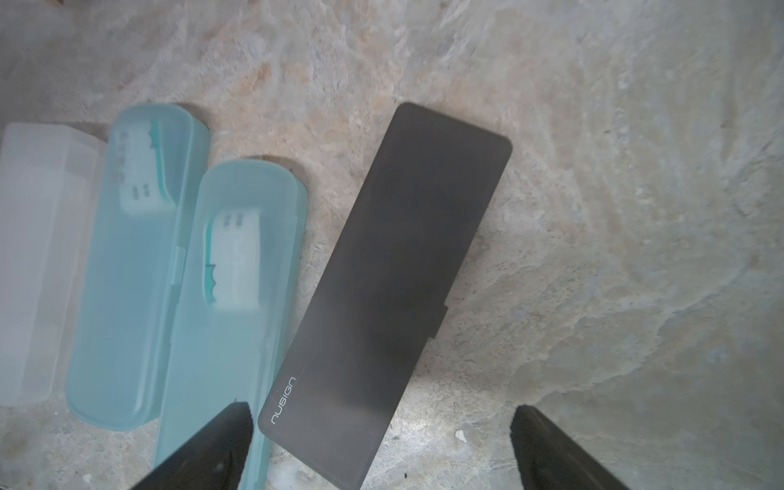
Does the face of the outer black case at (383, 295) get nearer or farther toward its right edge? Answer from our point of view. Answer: Nearer.
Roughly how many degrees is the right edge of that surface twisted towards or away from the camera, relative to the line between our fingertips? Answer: Towards the camera by 9 deg.
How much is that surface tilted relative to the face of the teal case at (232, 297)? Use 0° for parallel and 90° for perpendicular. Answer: 2 deg.
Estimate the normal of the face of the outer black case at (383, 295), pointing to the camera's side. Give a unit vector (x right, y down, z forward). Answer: (-0.13, -0.10, -0.99)
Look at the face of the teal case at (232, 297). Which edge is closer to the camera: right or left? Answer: The right edge.
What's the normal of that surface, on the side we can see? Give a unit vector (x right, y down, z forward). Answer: (-0.12, -0.13, -0.98)
